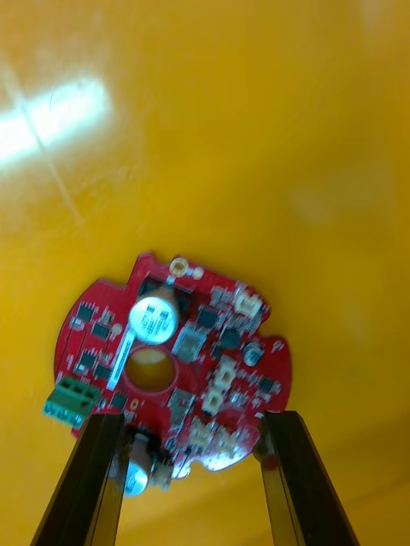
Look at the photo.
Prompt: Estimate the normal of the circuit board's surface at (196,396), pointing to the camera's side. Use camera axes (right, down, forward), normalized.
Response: x=-0.02, y=0.26, z=-0.97

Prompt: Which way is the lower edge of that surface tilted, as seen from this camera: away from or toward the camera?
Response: Away.

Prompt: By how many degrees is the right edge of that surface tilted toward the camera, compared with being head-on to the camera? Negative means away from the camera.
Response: 3

